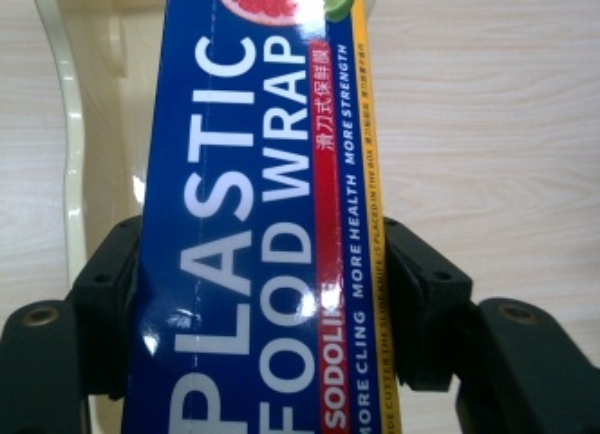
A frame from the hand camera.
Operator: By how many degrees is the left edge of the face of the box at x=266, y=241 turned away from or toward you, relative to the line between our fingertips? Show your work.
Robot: Normal (right, down, forward): [0.22, -0.30, -0.93]
Line between the fingertips: [0.98, 0.00, 0.21]
Result: 2° toward
